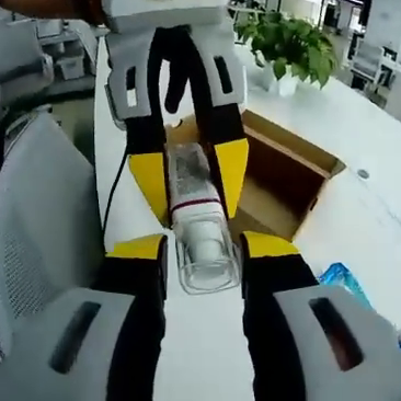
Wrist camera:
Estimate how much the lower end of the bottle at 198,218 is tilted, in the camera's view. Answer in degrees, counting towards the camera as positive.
46
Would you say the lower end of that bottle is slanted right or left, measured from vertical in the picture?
right
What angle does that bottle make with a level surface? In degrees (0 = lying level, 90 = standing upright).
8°
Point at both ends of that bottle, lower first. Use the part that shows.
215,291 and 182,144
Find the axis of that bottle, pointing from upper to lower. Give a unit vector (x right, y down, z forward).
[0.17, 0.69, -0.70]
